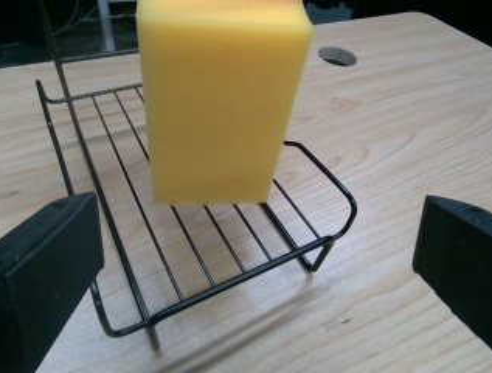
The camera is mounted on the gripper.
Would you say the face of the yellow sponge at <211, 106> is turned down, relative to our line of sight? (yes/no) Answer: Yes.
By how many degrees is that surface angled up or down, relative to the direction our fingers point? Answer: Down by 29°.
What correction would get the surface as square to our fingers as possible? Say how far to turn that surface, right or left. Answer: Turn it left by 7°.
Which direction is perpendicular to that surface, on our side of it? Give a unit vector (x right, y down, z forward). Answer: (0.15, 0.72, -0.67)
